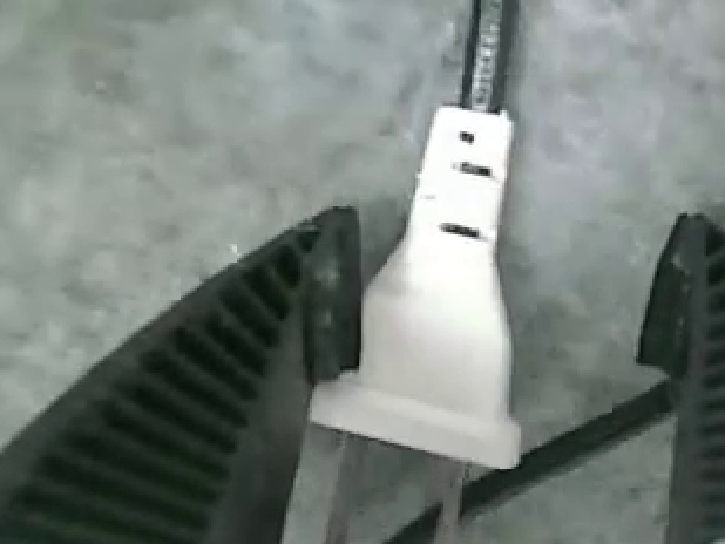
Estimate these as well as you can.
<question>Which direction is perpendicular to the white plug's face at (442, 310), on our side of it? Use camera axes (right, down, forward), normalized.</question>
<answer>[0.06, 0.08, -0.99]</answer>
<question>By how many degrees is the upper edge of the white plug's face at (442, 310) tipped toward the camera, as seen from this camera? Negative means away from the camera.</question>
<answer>7</answer>
